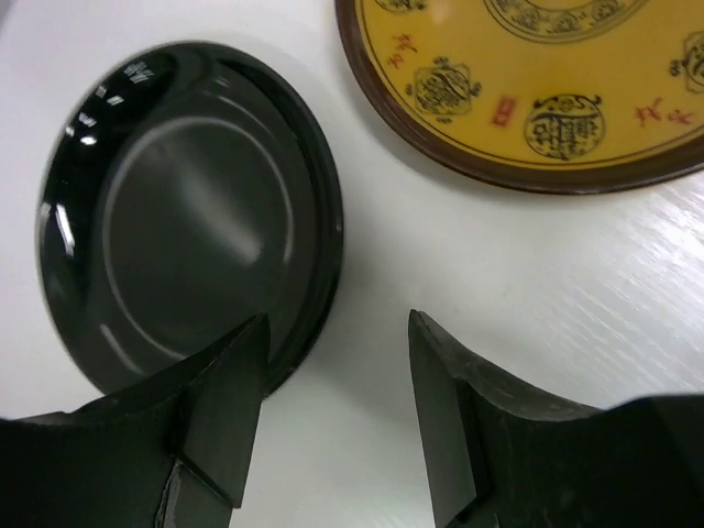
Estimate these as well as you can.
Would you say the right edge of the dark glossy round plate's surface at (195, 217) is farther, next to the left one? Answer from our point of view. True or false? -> false
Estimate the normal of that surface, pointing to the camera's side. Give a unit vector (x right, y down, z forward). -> [-0.33, 0.03, -0.94]
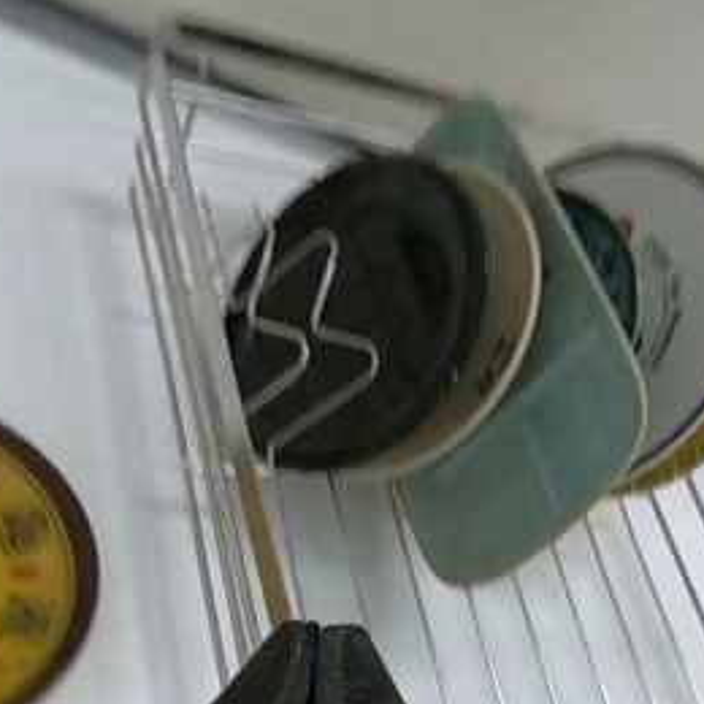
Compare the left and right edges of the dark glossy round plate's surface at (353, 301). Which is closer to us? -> the right edge
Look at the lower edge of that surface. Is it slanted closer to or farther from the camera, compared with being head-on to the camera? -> closer to the camera
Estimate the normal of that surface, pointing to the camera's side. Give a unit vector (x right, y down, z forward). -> [-0.59, -0.33, -0.74]
